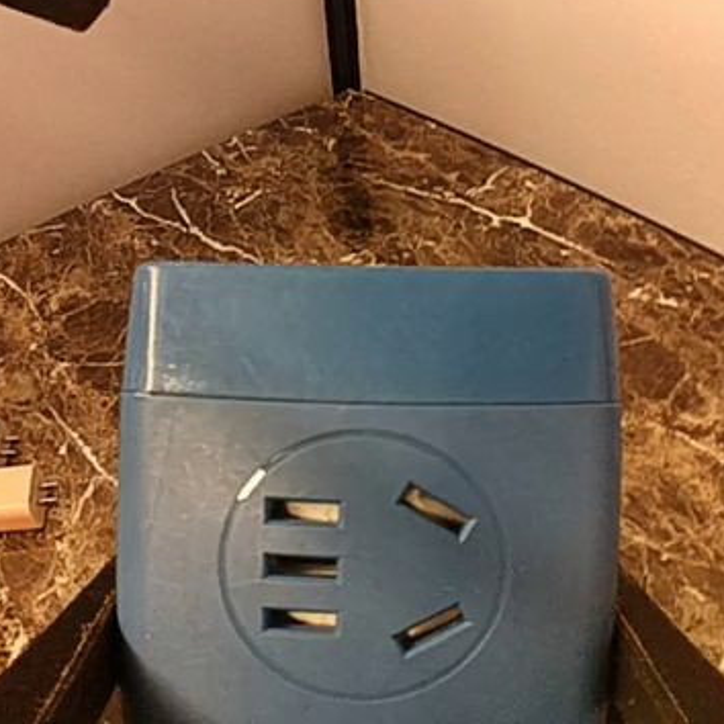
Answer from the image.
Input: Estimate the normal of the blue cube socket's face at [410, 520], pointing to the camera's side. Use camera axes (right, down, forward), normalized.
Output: (-0.03, -0.04, -1.00)
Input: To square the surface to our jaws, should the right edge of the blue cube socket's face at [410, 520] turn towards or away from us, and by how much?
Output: Turn it 1° away from us.
